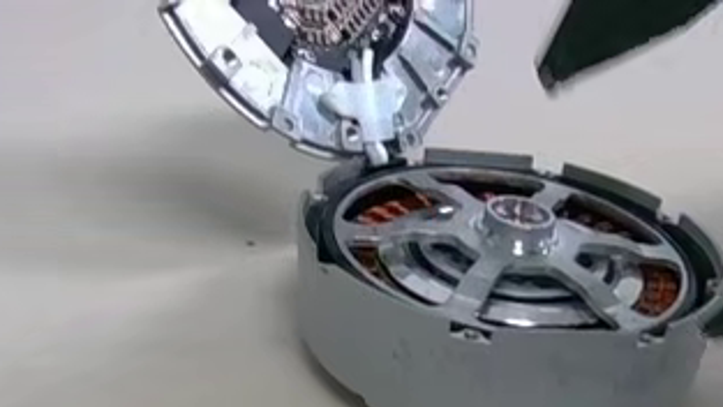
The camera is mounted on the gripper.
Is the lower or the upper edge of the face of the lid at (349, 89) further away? Upper
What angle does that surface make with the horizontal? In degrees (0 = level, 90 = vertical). 49 deg
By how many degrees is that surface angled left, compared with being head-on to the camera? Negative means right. -36
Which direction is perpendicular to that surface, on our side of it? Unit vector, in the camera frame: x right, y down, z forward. (0.54, -0.35, -0.76)
